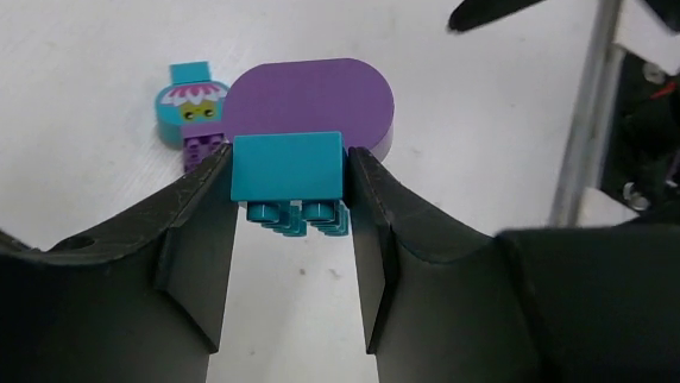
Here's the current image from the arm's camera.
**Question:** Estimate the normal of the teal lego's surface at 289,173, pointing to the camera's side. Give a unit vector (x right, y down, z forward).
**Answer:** [-0.08, -0.18, -0.98]

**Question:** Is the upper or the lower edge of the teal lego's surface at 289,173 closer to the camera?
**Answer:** Lower

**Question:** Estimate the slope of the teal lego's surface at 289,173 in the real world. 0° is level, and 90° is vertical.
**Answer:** 23°

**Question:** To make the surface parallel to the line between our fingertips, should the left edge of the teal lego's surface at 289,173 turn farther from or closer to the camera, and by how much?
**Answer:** Turn it 7° closer to the camera

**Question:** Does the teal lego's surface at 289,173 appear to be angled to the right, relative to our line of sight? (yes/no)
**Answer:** No

